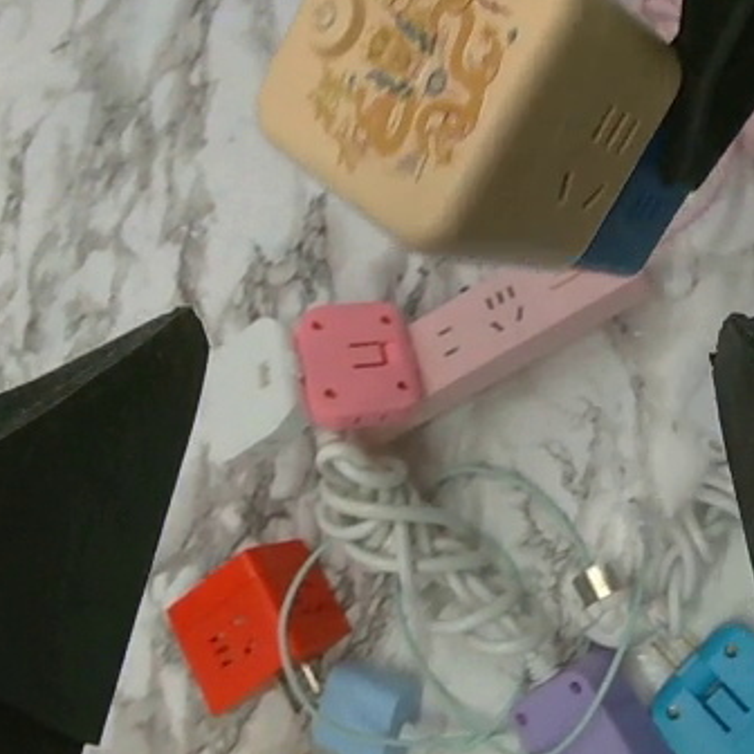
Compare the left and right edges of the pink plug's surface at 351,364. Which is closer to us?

left

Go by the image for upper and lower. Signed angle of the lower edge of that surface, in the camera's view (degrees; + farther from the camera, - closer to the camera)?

-31

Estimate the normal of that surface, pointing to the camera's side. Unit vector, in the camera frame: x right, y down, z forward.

[0.17, -0.50, -0.85]

